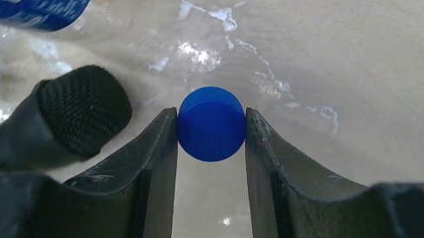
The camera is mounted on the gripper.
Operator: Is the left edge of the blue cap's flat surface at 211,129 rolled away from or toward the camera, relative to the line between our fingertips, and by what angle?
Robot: 2° toward the camera
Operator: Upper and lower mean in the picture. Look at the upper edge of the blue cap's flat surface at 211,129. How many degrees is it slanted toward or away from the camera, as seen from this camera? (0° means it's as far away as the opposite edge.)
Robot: 27° toward the camera
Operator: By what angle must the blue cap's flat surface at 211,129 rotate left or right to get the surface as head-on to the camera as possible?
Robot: turn it 1° left
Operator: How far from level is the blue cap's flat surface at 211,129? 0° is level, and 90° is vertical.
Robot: 18°
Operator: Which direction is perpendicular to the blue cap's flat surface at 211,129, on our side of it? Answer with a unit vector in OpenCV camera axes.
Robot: [0.02, 0.43, -0.90]
